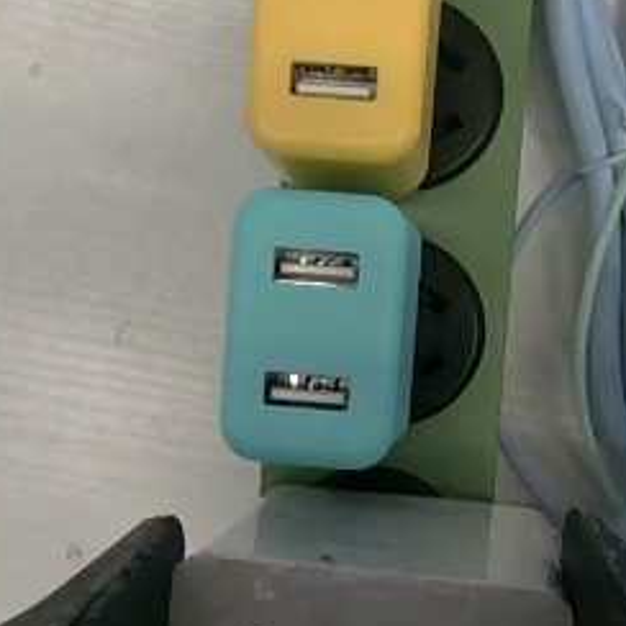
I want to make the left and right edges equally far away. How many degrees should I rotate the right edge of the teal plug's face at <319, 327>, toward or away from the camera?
turn it 5 deg away from the camera

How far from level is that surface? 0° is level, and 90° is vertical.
11 deg

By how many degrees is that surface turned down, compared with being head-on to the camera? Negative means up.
1

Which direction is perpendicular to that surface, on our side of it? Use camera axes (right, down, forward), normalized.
[-0.10, 0.00, -1.00]

